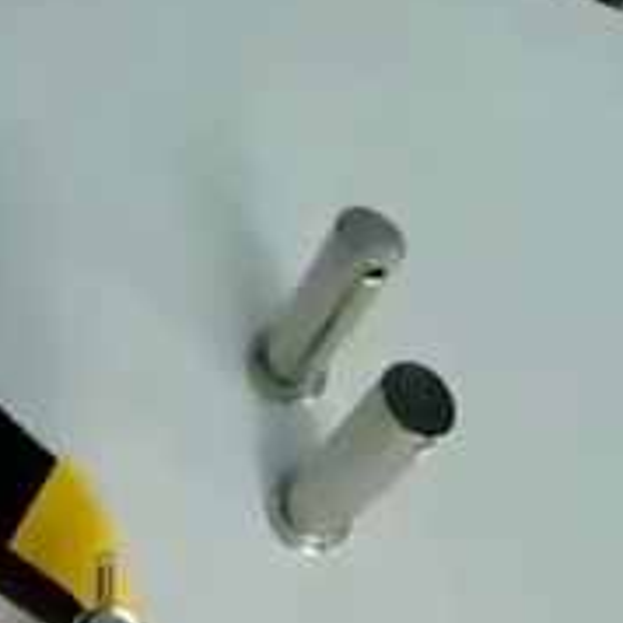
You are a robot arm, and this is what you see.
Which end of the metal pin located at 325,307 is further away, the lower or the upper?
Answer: The lower end
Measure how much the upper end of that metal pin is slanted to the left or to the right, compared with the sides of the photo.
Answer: To the right by 32 deg
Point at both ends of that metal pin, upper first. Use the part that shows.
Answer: 380,216 and 267,396
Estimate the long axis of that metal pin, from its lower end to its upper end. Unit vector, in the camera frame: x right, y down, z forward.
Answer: x=0.39, y=-0.61, z=-0.69
